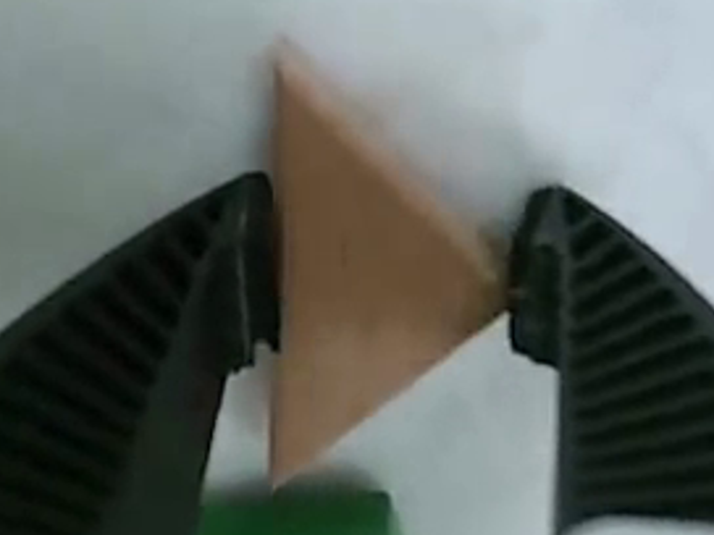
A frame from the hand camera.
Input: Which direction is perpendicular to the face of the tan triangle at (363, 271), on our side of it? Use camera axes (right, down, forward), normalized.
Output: x=-0.08, y=0.52, z=-0.85
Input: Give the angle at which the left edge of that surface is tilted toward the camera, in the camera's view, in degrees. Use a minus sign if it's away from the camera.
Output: -5
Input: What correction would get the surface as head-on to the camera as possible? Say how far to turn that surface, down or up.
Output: Turn it up by 32 degrees.
